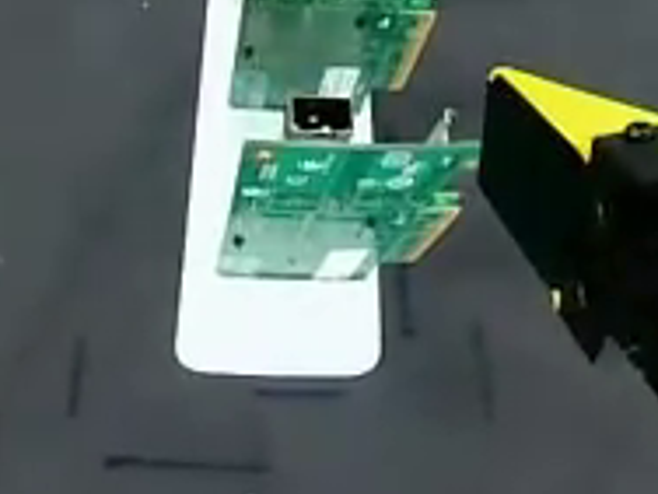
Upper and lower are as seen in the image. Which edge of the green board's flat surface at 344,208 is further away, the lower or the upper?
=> The lower edge
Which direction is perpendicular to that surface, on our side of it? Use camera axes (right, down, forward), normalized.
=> (0.04, 0.95, -0.32)
